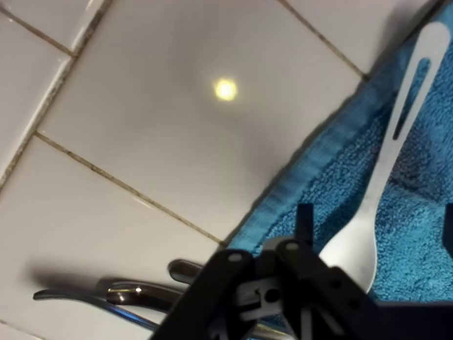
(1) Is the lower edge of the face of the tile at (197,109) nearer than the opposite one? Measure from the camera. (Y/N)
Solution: N
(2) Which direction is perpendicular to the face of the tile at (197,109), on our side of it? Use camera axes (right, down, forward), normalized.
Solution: (-0.12, 0.40, -0.91)
